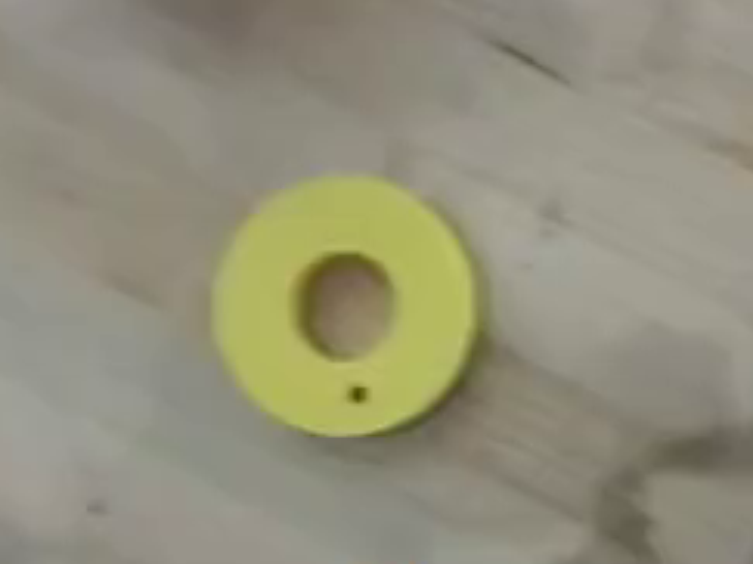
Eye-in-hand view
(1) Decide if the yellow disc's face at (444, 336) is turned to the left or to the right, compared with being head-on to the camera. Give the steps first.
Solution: Normal (right, down, forward): x=-0.27, y=-0.13, z=-0.95
Result: Left.
